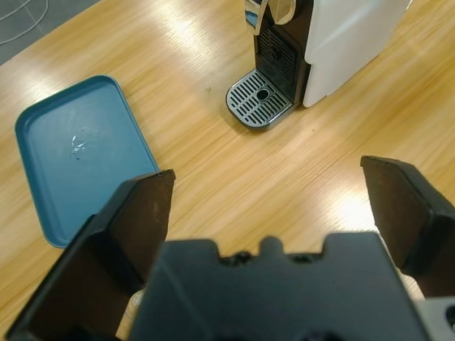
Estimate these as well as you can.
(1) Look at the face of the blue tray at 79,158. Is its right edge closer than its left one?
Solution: Yes.
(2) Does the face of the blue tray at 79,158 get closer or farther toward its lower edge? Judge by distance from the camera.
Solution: Closer.
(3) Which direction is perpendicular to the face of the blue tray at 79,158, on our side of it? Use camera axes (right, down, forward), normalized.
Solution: (-0.14, -0.31, -0.94)
